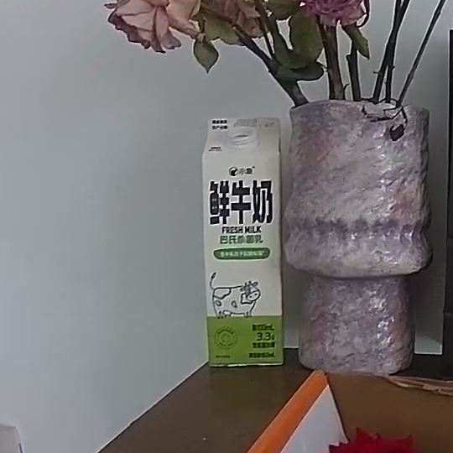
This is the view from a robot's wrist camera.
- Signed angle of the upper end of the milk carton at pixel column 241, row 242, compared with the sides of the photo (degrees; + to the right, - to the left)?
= -3
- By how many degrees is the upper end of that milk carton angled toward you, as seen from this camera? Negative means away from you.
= 4
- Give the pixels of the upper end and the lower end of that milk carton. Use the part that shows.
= column 235, row 119 and column 250, row 365
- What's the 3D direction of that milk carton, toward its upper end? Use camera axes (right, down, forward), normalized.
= [-0.06, -1.00, -0.05]
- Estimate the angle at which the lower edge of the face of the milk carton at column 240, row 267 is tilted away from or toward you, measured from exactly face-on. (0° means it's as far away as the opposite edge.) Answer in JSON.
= {"direction": "away", "degrees": 7}
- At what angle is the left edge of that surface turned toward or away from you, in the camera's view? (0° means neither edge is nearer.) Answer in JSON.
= {"direction": "away", "degrees": 6}
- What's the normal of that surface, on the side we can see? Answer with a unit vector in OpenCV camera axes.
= [-0.13, 0.06, -0.99]
